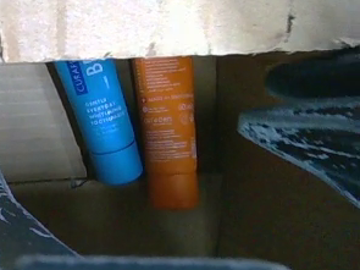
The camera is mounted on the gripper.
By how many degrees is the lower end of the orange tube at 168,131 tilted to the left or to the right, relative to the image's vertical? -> right by 3°
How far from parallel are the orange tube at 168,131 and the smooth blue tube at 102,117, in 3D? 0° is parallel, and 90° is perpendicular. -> 16°
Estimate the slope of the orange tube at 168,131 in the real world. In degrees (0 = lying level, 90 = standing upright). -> 0°
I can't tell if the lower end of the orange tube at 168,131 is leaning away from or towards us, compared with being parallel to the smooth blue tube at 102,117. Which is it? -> towards
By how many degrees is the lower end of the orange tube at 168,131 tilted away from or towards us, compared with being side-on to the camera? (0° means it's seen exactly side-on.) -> away by 10°
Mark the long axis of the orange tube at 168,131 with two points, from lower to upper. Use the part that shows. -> 172,208 and 165,56
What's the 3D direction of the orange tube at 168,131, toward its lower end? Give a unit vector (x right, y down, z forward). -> [0.03, 0.98, 0.17]
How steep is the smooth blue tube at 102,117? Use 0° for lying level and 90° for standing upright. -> 1°
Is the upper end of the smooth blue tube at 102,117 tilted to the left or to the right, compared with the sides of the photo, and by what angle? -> left by 19°
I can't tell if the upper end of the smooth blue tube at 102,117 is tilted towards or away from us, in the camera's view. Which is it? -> towards
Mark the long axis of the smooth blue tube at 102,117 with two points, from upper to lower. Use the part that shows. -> 80,53 and 125,183
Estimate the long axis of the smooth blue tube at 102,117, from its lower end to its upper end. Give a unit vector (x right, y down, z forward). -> [-0.26, -0.91, -0.32]
